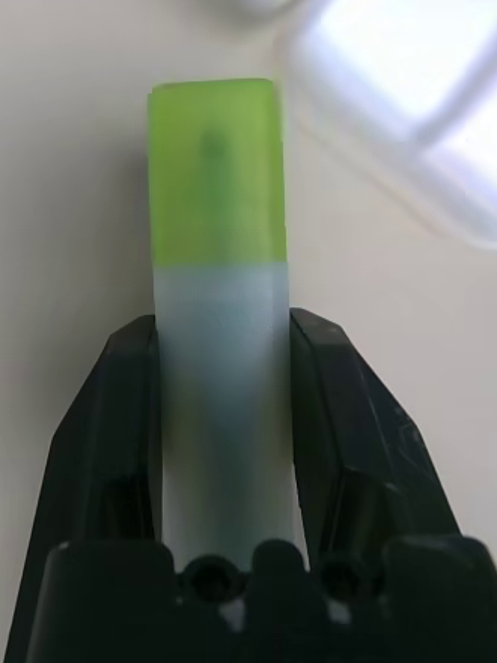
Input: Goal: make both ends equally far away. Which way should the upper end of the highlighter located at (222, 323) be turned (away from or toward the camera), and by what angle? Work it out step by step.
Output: Ends: upper (211, 81); lower (232, 568)
Axis, lower to upper (right, down, forward): [-0.04, -1.00, -0.06]
Result: turn it 3 deg away from the camera
